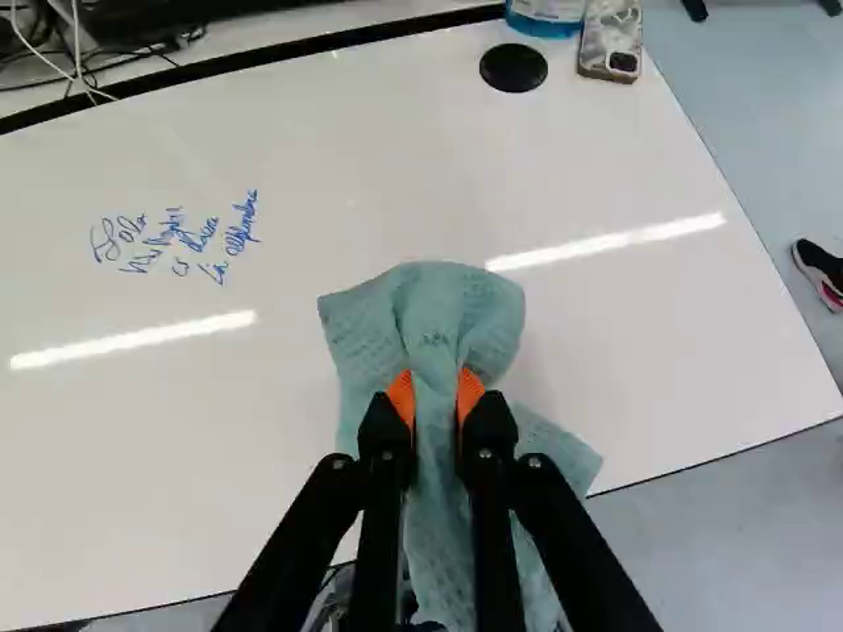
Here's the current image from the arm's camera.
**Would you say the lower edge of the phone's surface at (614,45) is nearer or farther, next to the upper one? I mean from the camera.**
Nearer.

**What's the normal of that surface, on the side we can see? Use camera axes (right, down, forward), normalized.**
(-0.05, -0.28, -0.96)

